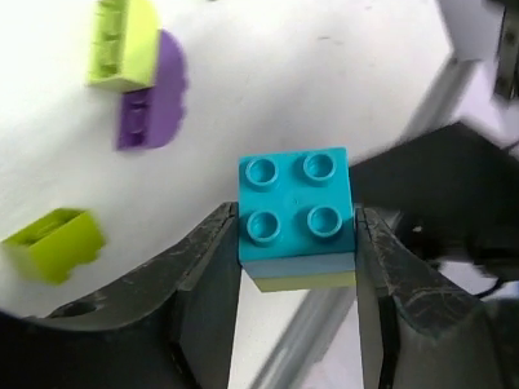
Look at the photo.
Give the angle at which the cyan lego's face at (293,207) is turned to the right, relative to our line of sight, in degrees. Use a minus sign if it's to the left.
-7
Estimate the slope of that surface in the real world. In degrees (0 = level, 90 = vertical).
59°.
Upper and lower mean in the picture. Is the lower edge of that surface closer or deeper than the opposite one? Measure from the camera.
Closer.
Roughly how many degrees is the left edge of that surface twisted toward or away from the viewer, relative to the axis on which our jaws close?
3° away.
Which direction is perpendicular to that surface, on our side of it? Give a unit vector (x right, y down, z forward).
x=-0.17, y=-0.37, z=-0.91
